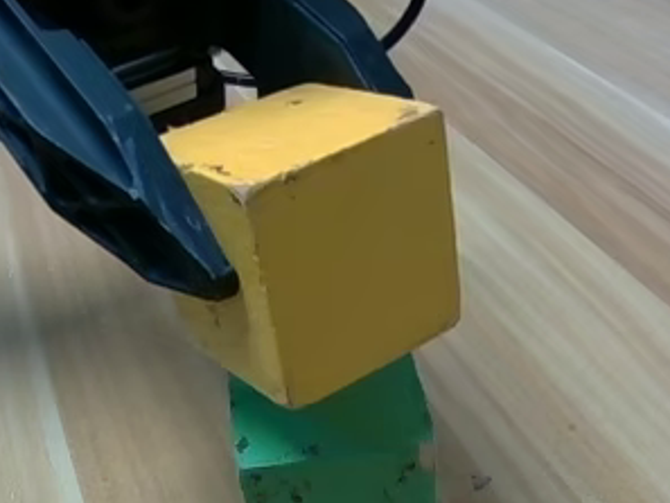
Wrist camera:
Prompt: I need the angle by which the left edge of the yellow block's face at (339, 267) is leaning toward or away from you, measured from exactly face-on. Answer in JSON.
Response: {"direction": "toward", "degrees": 32}

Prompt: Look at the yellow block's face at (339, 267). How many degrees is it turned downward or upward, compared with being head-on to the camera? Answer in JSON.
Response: {"direction": "down", "degrees": 16}

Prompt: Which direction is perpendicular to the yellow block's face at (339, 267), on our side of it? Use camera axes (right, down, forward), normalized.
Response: (0.51, 0.22, -0.83)

